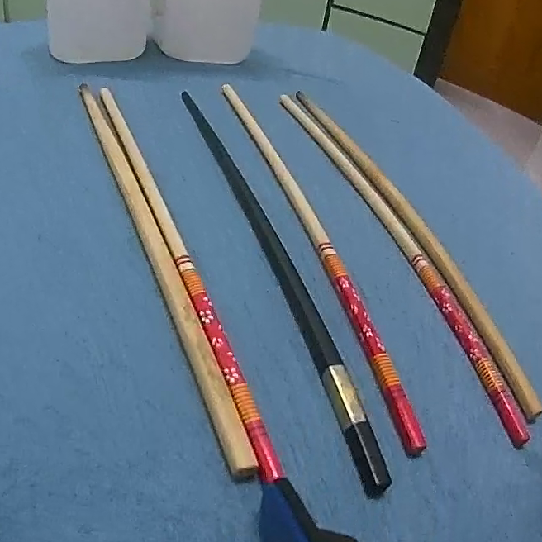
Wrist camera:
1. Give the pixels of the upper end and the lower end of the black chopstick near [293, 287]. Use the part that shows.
[182, 93] and [381, 493]
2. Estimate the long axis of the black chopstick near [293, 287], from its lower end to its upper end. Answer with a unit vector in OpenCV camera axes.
(-0.33, -0.68, 0.66)
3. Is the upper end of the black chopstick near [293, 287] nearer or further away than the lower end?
further away
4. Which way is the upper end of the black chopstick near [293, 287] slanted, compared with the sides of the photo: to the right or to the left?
left
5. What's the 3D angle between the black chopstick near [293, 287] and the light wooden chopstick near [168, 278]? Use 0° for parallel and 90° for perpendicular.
5 deg
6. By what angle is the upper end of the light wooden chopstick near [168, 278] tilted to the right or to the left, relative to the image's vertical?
23 deg left
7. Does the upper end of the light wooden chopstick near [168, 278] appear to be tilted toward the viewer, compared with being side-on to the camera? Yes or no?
no
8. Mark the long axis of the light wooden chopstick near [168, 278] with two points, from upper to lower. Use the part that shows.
[82, 84] and [246, 477]
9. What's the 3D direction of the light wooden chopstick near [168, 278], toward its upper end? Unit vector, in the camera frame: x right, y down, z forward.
(-0.40, -0.68, 0.61)
